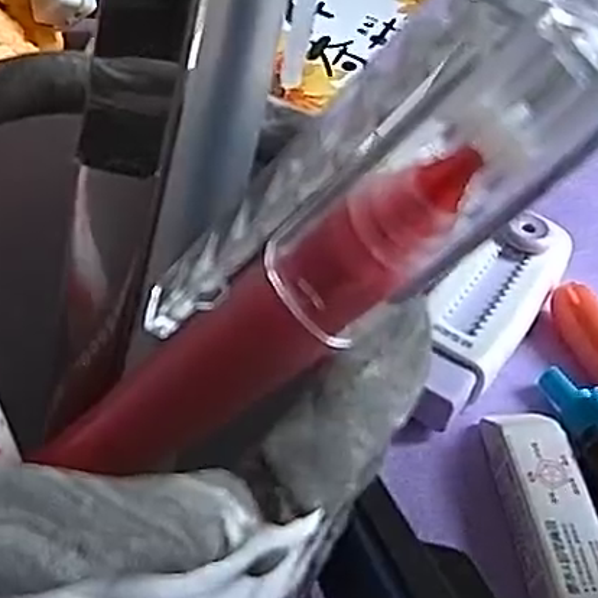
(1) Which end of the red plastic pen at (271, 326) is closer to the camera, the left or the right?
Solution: the right end
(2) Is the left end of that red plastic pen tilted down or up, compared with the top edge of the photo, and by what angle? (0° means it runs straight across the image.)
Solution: down by 39 degrees
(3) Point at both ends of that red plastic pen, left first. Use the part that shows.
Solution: (56, 491) and (477, 152)
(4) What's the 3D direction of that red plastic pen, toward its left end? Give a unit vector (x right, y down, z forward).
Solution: (-0.65, 0.53, 0.54)
